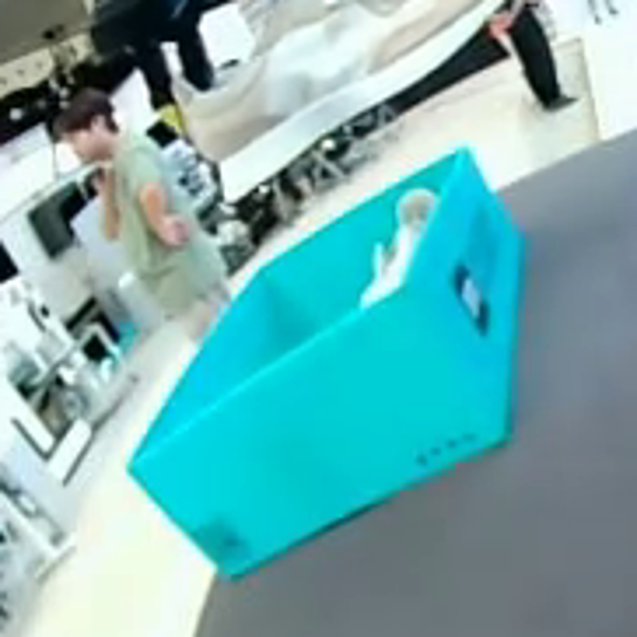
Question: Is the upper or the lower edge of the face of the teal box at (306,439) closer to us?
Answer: upper

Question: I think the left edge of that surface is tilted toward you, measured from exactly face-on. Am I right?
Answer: no

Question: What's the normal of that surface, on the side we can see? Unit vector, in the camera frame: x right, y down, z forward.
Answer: x=-0.23, y=0.48, z=-0.85

